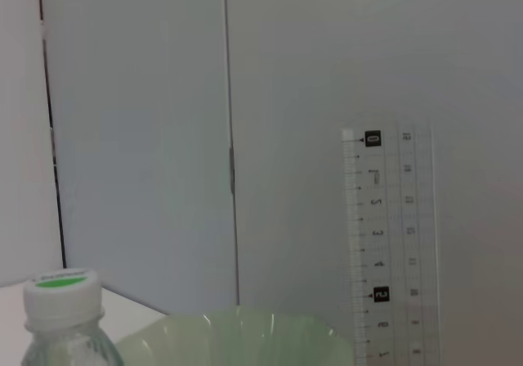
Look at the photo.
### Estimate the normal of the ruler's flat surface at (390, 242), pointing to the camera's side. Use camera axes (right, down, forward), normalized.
(-0.68, 0.15, -0.72)

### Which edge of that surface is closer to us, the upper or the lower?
Upper

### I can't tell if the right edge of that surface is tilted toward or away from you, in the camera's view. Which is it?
Toward

